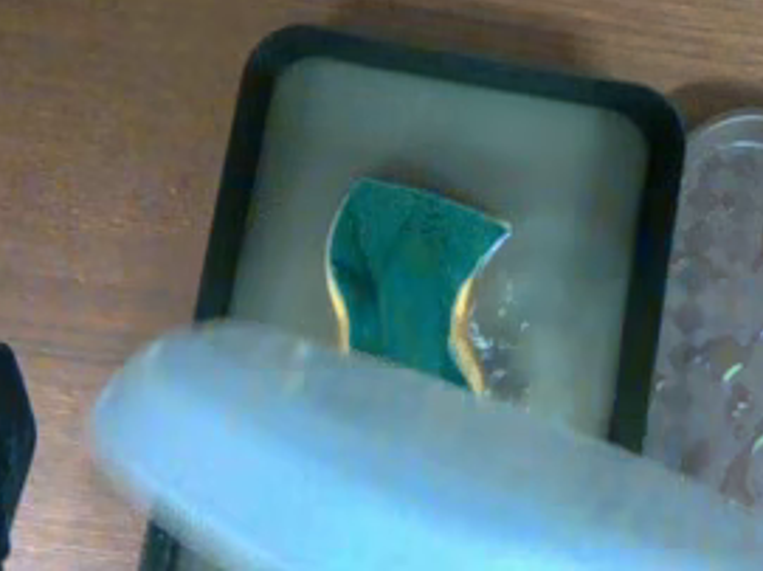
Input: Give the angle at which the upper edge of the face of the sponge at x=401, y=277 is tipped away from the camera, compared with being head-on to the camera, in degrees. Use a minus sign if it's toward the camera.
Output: -3
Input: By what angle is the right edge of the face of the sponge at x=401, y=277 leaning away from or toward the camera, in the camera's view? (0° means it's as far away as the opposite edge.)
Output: toward the camera by 1°
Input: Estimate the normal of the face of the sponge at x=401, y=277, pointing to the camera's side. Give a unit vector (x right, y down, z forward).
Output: (-0.04, 0.07, -1.00)
